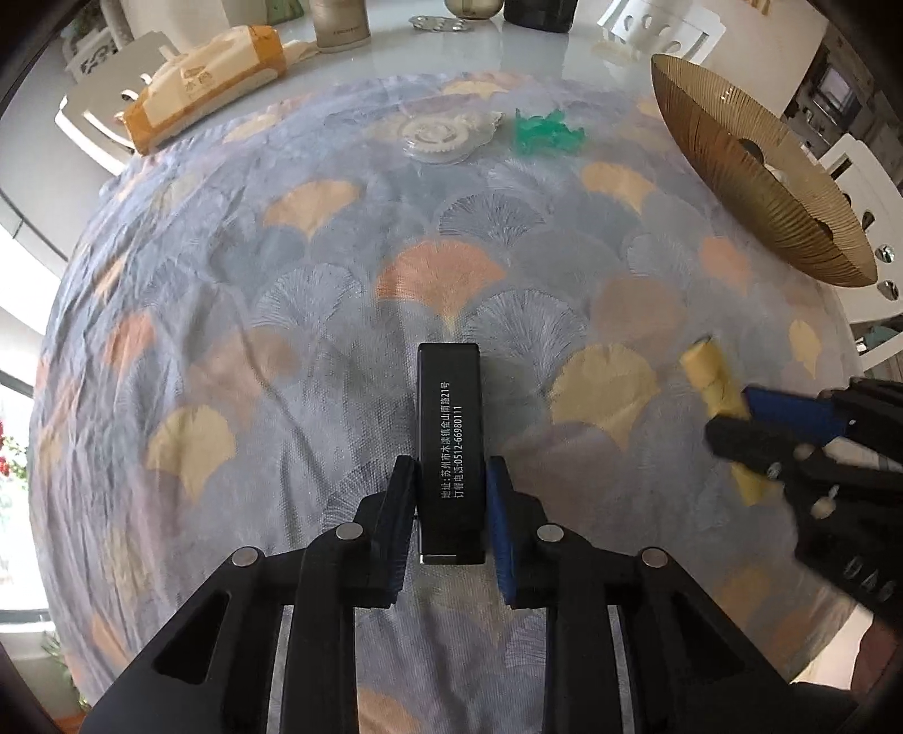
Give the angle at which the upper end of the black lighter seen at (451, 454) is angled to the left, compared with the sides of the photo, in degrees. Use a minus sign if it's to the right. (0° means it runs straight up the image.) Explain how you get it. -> Ends: upper (449, 342); lower (453, 565)
Result: 1
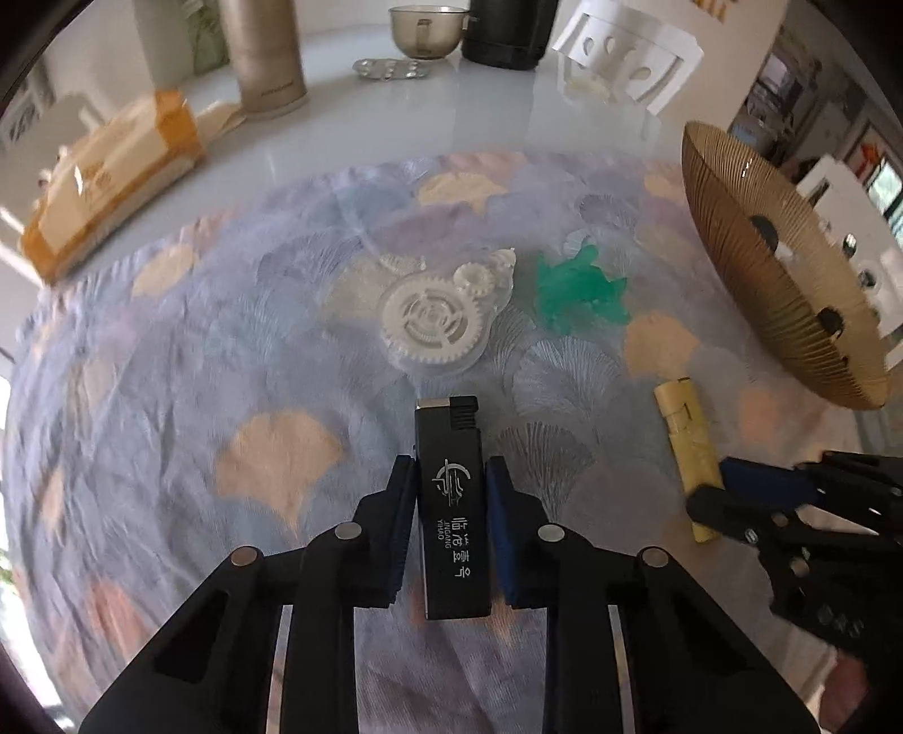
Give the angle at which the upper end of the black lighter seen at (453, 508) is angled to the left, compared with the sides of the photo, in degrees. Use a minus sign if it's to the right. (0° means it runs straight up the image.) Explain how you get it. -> Ends: upper (447, 396); lower (459, 619)
Result: 3
